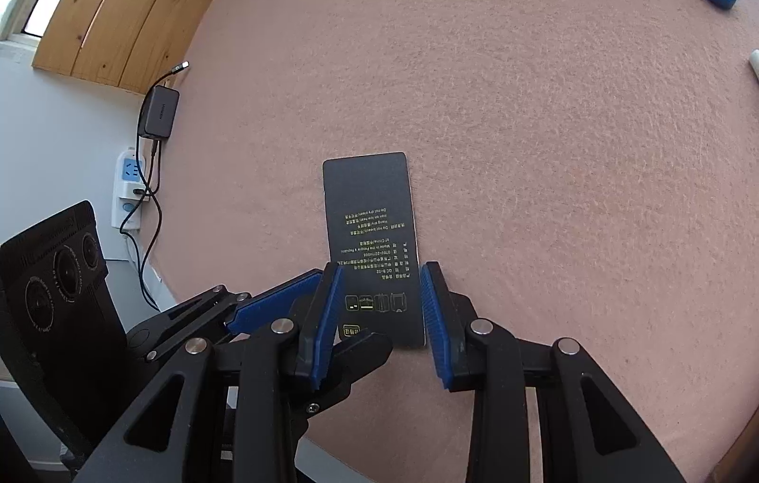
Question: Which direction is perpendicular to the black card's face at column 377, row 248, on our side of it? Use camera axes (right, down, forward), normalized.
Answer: (-0.44, 0.02, -0.90)

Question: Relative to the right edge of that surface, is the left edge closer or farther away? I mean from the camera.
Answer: farther away

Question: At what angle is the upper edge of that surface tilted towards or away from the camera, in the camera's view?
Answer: 3° towards the camera

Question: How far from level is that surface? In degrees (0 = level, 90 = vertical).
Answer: 3°

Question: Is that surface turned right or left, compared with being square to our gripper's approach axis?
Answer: left

